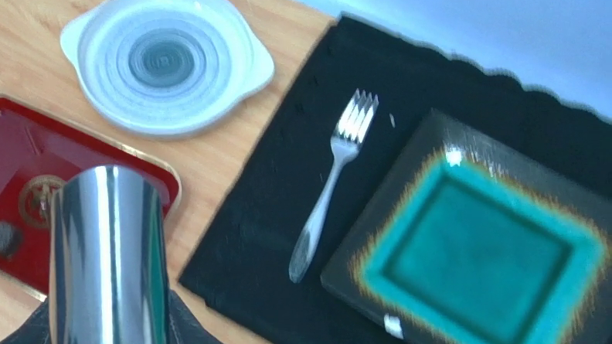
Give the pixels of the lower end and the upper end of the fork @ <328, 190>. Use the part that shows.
<292, 282> and <366, 91>
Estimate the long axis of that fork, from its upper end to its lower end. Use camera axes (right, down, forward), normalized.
[-0.30, 0.82, -0.49]
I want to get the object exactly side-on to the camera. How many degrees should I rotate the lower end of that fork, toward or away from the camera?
Turn it away from the camera by 29 degrees.
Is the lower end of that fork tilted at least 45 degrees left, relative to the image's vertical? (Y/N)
N
